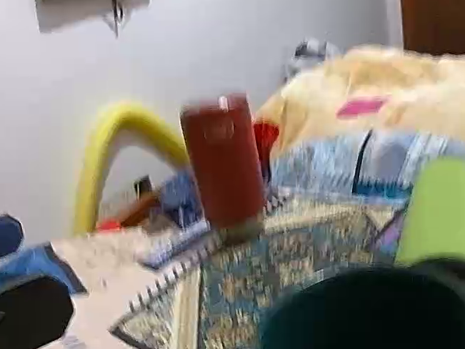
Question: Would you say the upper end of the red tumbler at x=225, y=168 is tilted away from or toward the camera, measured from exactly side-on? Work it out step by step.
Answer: Ends: upper x=213, y=97; lower x=240, y=238
Axis, lower to upper (right, down, forward): (-0.19, -0.93, -0.31)
Result: toward the camera

